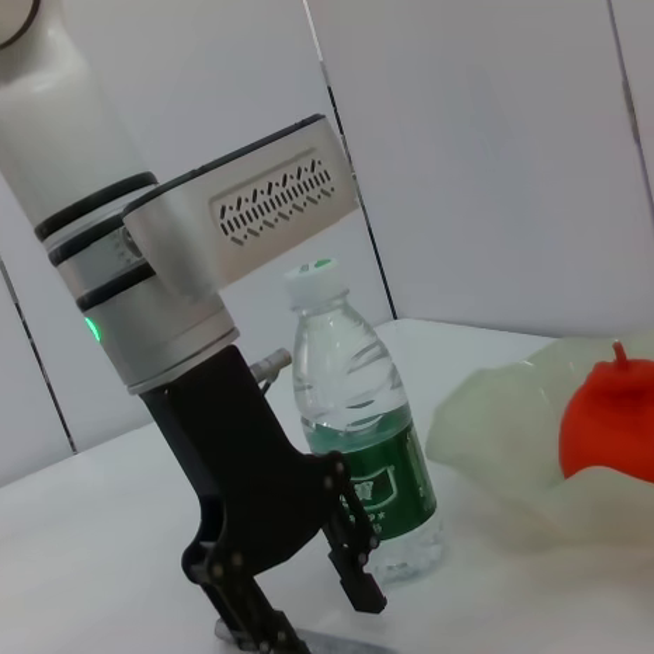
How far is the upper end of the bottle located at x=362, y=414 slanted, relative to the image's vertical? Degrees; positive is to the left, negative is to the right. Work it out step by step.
Ends: upper x=302, y=265; lower x=426, y=572
Result: 22

